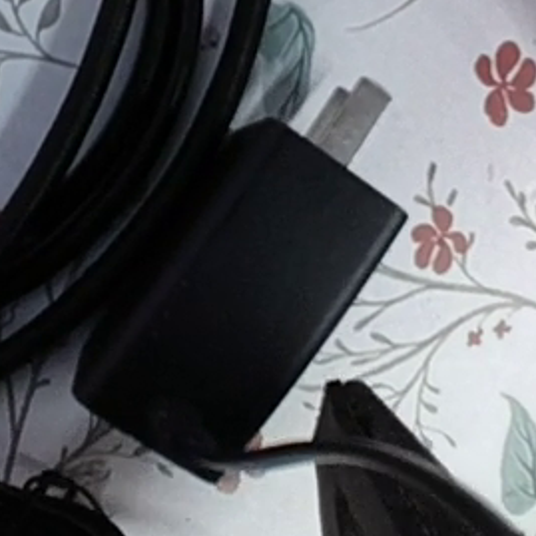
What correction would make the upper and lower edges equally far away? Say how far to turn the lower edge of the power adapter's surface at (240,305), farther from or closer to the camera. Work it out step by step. Normal (right, down, forward): x=0.18, y=0.14, z=-0.97
Result: Turn it 11 deg closer to the camera
